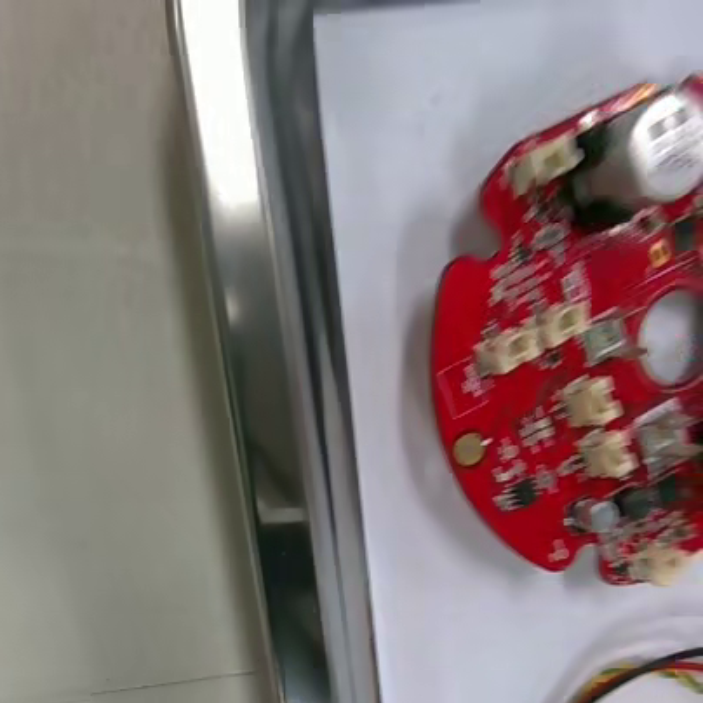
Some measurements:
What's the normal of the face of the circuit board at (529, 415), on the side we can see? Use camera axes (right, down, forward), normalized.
x=0.18, y=-0.02, z=-0.98
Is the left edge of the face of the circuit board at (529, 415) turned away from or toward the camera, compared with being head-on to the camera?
toward the camera
